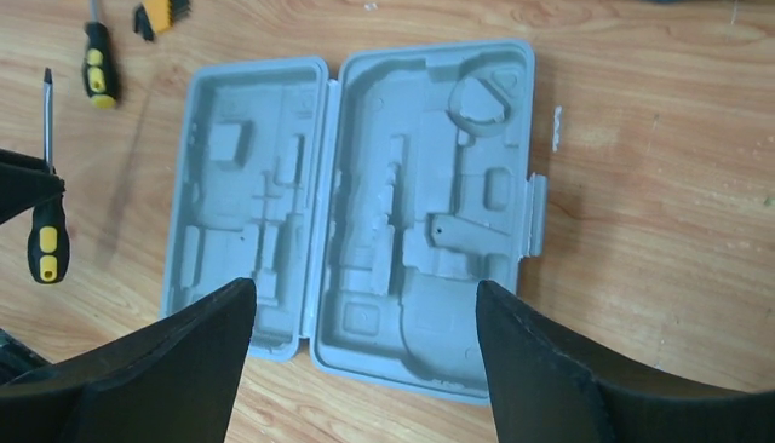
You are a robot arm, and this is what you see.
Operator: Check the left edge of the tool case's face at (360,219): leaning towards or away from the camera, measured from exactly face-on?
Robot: Away from the camera.
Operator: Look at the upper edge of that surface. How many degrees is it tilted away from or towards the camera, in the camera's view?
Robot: Away from the camera by 8 deg.
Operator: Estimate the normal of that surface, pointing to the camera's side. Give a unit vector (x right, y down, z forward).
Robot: (-0.39, -0.12, -0.91)
